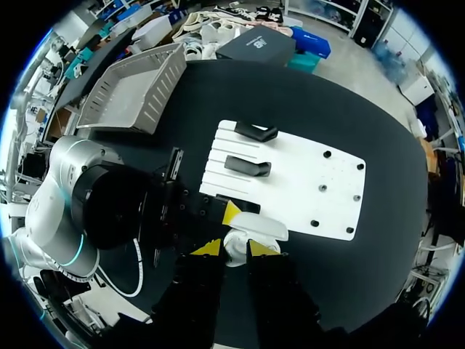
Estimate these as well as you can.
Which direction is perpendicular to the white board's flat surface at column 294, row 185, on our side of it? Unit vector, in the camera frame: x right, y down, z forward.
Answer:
(-0.14, -0.15, -0.98)
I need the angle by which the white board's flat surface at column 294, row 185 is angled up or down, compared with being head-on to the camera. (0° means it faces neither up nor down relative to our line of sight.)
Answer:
up by 5 degrees
